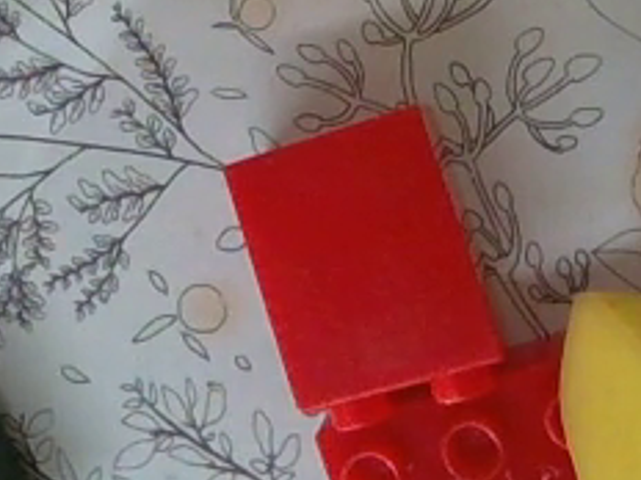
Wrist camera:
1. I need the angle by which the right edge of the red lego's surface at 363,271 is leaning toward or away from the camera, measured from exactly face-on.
7 deg toward
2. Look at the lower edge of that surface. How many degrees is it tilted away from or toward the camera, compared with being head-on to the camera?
7 deg away
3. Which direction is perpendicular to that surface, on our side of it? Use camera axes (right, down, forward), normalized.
(-0.15, 0.10, -0.98)
